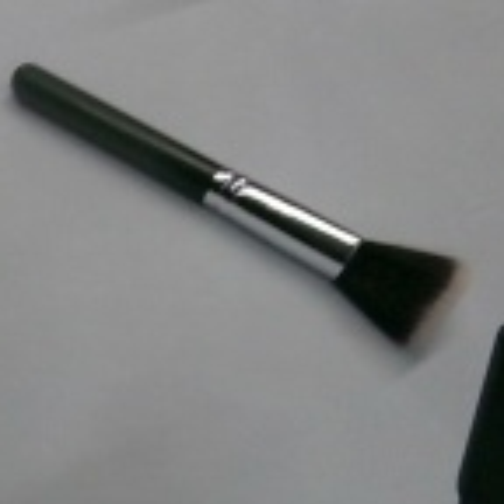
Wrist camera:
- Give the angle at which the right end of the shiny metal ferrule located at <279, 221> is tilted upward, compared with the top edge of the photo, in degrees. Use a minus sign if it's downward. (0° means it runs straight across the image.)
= -28
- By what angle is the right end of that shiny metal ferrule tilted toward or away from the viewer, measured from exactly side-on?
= Toward by 6°.
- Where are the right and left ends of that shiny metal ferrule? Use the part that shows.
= <349, 259> and <210, 184>
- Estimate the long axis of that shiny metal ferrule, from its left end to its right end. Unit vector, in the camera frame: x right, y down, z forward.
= [0.86, 0.50, -0.11]
